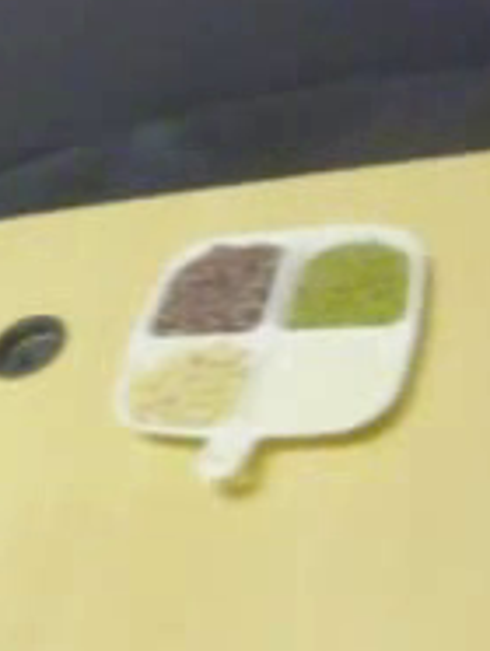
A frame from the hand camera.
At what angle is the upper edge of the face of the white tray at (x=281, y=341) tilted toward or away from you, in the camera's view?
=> away by 48°
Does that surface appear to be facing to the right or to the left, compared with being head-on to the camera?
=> left
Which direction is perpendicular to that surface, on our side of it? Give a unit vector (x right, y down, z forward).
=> [-0.28, -0.73, -0.62]
